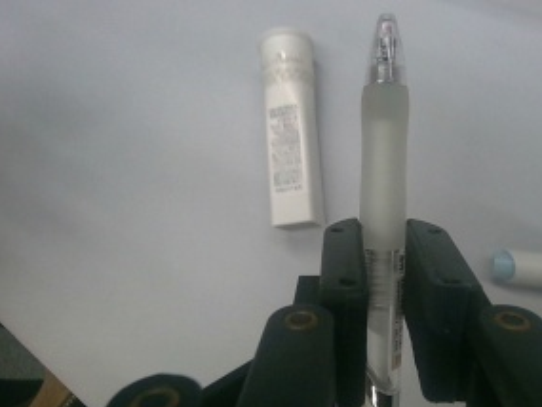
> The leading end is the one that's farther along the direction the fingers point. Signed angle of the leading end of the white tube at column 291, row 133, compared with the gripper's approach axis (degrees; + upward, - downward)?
63
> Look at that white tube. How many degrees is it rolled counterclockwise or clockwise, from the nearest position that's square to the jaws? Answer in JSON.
{"direction": "CCW", "degrees": 6}
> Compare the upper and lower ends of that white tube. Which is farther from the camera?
Upper
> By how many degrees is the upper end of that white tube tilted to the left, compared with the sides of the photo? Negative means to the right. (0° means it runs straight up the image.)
4
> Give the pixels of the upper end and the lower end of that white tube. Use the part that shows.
column 284, row 29 and column 298, row 228
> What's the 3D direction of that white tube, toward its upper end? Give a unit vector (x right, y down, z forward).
x=-0.05, y=-0.97, z=0.23
